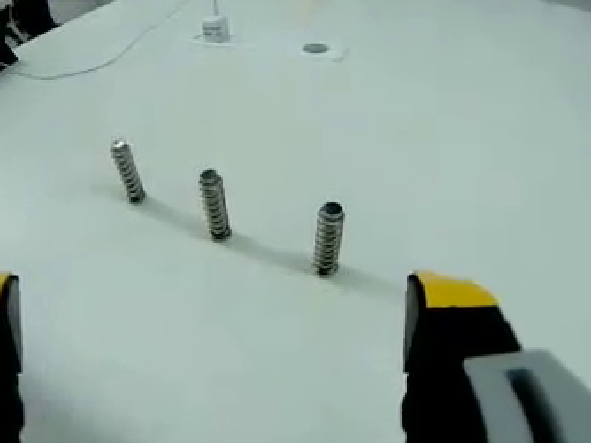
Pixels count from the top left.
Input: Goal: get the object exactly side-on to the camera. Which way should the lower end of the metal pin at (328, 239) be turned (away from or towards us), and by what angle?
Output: Turn it 51 degrees towards us.
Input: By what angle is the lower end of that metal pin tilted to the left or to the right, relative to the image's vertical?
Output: 6 degrees left.
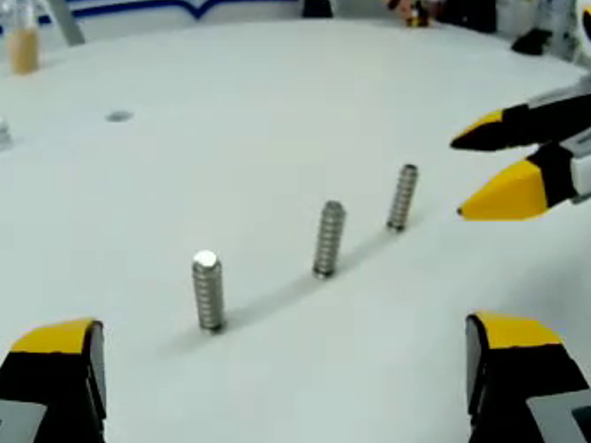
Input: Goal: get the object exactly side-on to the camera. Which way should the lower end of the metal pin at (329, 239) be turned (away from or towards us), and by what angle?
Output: Turn it 40 degrees towards us.
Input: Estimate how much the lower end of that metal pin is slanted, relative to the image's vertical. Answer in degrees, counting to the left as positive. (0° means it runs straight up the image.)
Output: 10
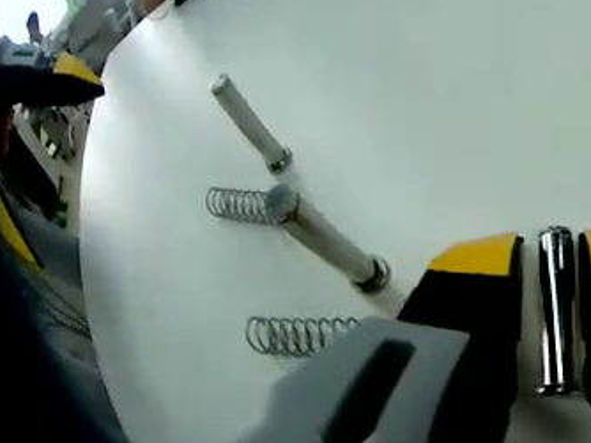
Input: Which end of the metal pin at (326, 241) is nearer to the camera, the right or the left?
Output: Left.
